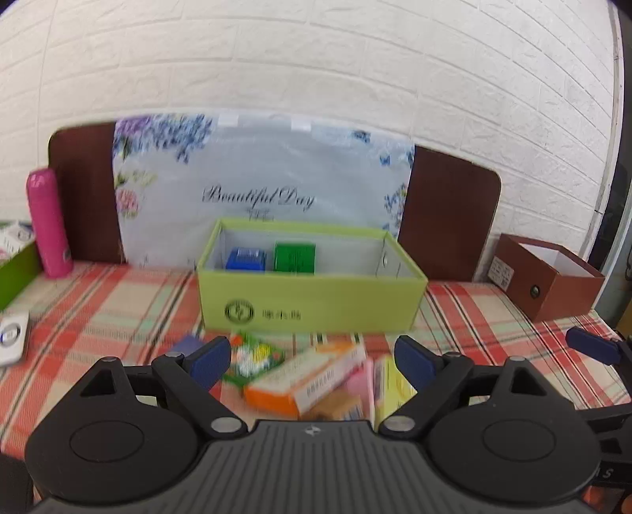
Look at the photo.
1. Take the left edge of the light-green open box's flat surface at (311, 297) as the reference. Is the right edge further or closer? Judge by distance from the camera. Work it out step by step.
Normal (right, down, forward): [0.12, 0.50, -0.86]
Result: Further.
